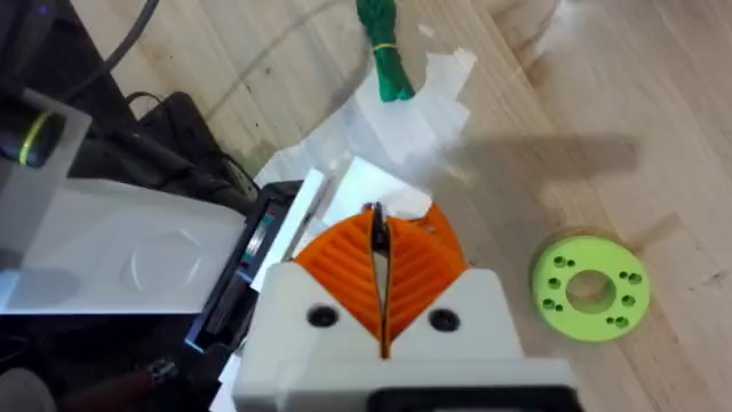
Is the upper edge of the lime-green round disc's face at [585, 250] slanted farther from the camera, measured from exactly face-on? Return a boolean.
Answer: false
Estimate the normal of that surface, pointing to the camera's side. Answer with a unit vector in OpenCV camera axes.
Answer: [-0.27, 0.14, -0.95]
